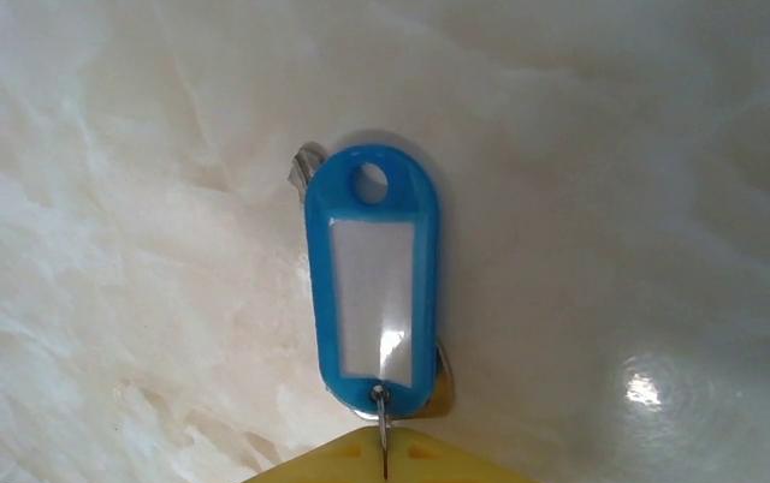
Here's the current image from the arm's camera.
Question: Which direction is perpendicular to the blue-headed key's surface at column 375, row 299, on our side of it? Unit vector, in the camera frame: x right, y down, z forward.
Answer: [-0.32, 0.36, -0.88]

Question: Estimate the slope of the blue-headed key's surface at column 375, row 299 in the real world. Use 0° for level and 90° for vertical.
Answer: 6°

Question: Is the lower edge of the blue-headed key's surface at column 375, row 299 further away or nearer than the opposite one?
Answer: Further away

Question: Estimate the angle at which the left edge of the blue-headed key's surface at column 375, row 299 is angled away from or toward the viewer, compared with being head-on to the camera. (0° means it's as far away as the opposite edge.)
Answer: 22° away

